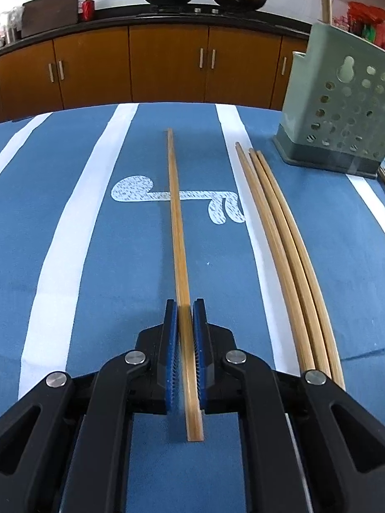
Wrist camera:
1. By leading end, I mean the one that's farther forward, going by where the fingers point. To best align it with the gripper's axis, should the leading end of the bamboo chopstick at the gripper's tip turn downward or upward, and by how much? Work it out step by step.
Ends: upper (170, 128); lower (195, 441)
Axis, lower to upper (right, down, forward): [-0.09, -0.79, 0.61]
Fingers: [-0.04, -0.31, 0.95]
Result: turn it 34 degrees down
